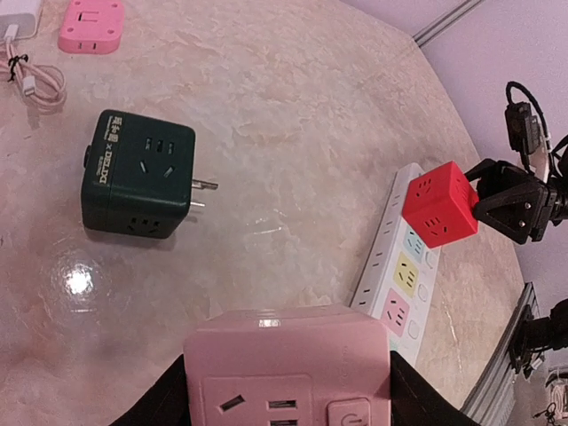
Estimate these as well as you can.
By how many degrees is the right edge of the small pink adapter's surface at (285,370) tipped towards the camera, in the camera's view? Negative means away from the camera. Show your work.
Normal (right, down, forward): (0.02, -0.24, -0.97)
Result: -1
